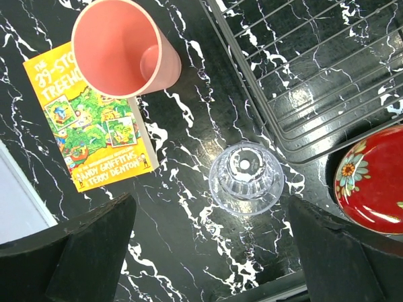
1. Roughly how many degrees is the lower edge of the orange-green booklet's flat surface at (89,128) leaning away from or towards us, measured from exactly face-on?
Away by 8 degrees
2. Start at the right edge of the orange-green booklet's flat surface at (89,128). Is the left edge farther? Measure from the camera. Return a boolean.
True
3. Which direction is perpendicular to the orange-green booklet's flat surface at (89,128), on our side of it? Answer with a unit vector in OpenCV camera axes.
[-0.19, 0.19, -0.96]
